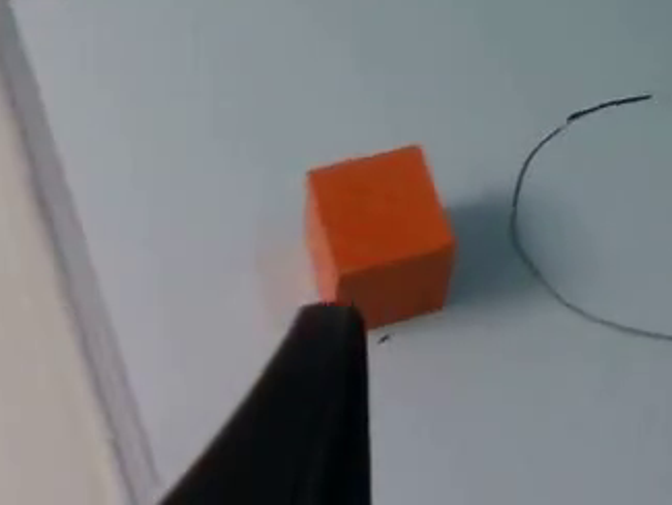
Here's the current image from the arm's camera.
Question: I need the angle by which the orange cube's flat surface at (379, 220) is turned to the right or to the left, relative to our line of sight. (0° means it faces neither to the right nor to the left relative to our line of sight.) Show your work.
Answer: Normal (right, down, forward): x=0.01, y=-0.50, z=-0.86
Result: 3° to the right

